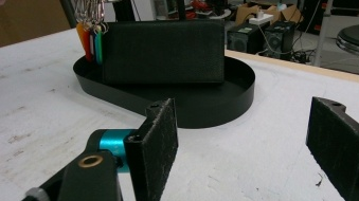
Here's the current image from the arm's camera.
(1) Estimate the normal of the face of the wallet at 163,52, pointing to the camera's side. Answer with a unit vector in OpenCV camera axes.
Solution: (-0.26, -0.04, -0.96)
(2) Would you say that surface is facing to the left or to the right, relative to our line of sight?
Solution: left
